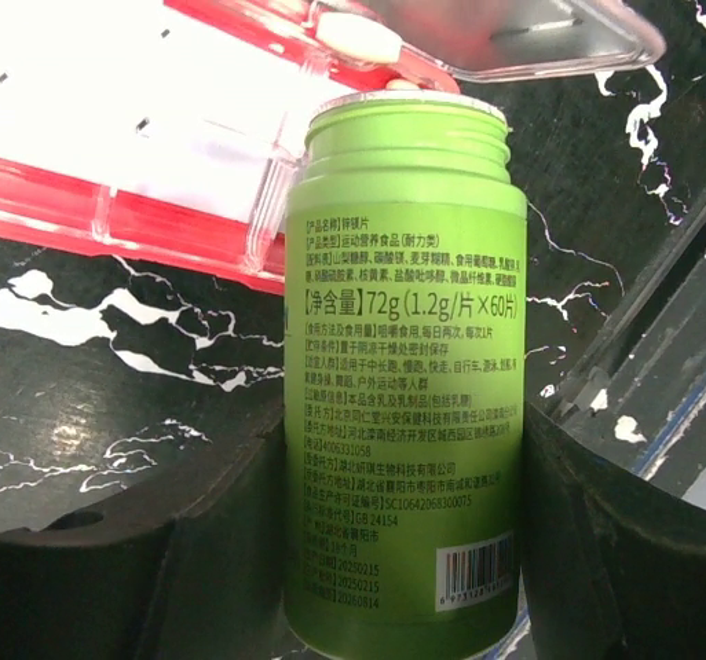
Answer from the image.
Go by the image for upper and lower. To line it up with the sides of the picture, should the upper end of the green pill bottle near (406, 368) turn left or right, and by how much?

Turn it 1 degree left.

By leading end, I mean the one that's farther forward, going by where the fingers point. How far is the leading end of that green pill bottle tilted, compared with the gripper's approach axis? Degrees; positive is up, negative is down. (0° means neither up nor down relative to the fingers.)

41

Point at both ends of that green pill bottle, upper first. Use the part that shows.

(412, 91) and (399, 659)

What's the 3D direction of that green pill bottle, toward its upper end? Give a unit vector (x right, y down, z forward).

x=0.02, y=-1.00, z=-0.01

